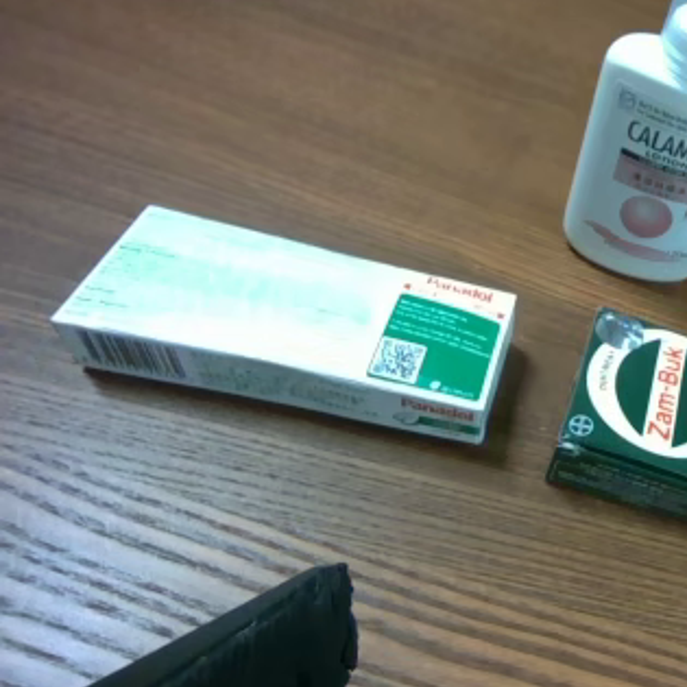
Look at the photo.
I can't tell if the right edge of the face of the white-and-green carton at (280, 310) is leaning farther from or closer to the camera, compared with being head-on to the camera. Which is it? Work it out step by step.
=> Normal (right, down, forward): x=-0.09, y=-0.60, z=-0.80
Result: Closer.
